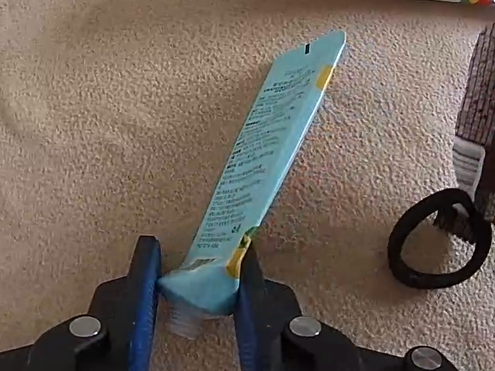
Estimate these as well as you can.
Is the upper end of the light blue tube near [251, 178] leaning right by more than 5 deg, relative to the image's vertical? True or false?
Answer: True
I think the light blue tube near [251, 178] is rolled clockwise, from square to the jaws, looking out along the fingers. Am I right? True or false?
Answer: True
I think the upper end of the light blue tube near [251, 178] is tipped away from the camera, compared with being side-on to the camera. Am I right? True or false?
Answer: True
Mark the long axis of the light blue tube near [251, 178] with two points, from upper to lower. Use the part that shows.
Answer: [318, 20] and [177, 332]
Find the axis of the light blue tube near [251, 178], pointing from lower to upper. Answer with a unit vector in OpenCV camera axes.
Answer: x=0.38, y=-0.83, z=0.40
